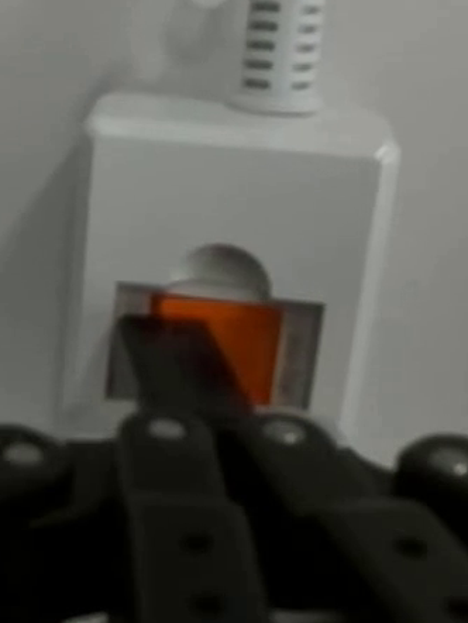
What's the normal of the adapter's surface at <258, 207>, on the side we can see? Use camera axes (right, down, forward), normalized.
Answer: x=-0.04, y=0.33, z=-0.94
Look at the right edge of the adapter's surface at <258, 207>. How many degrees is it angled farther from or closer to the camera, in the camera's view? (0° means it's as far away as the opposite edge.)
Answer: 1° closer to the camera
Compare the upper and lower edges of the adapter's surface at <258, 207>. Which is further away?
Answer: the lower edge
